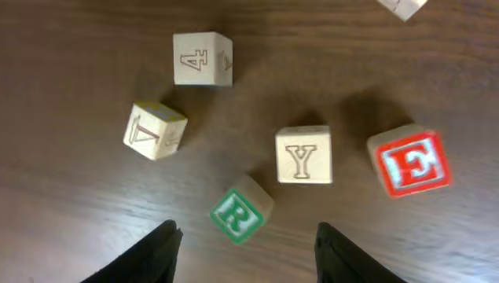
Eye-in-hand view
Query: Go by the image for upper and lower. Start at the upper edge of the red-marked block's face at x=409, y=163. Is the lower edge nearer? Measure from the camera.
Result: No
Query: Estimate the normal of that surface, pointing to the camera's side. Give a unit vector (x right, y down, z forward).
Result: x=-0.29, y=0.19, z=-0.94
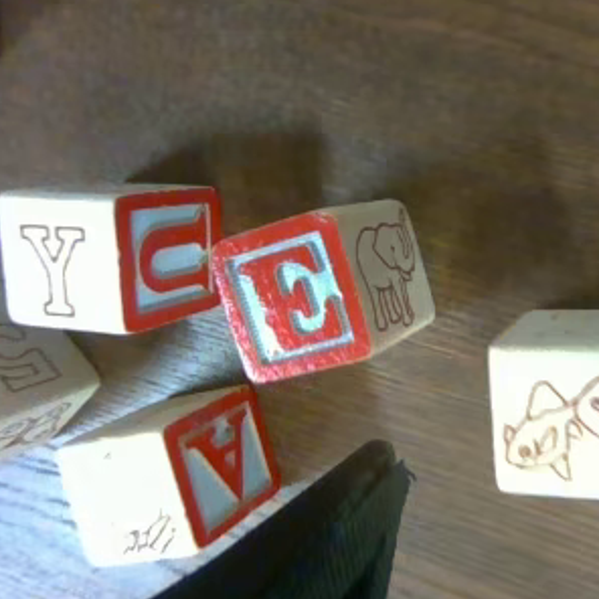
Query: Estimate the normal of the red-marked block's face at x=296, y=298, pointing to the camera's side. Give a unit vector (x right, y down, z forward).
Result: x=-0.56, y=0.21, z=-0.80
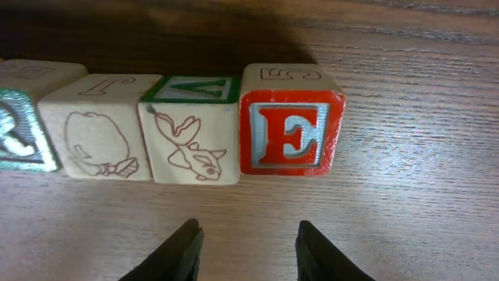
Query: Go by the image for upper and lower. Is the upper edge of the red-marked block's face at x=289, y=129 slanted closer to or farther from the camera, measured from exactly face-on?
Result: Closer
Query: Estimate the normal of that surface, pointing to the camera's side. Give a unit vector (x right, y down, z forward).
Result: x=-0.01, y=0.49, z=-0.87
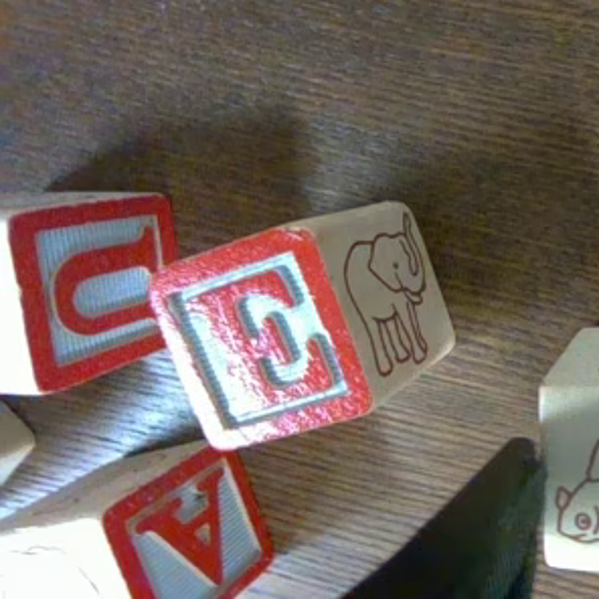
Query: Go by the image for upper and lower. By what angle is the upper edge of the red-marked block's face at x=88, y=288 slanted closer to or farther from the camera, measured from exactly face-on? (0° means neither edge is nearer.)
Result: Closer by 2 degrees
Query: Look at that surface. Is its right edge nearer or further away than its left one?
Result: Further away
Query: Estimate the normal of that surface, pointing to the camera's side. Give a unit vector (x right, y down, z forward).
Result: x=0.81, y=0.03, z=-0.59
